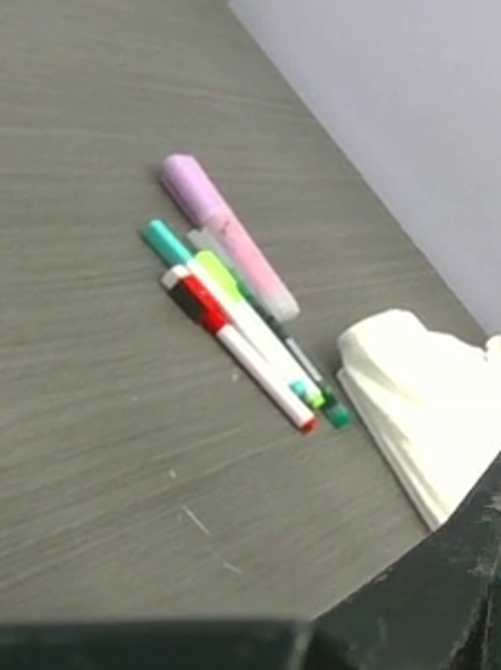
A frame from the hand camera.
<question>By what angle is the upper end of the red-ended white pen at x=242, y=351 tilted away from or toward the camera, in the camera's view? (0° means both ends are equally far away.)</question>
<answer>away by 7 degrees</answer>
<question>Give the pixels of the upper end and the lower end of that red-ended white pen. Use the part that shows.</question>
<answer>x=168, y=270 and x=313, y=428</answer>
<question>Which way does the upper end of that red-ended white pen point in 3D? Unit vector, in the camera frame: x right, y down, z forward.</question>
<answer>(-0.65, -0.75, 0.14)</answer>
